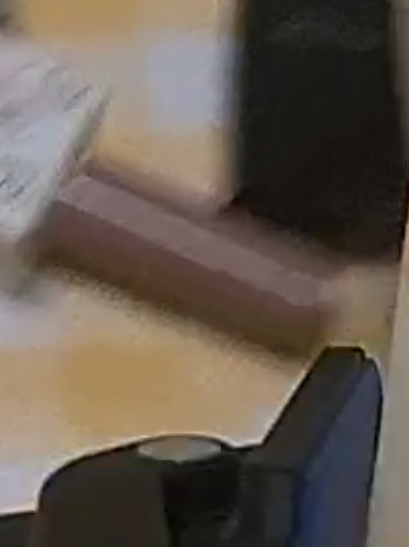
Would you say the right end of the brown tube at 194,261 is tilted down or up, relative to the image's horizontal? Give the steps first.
Ends: right 335,319; left 53,200
Result: Down
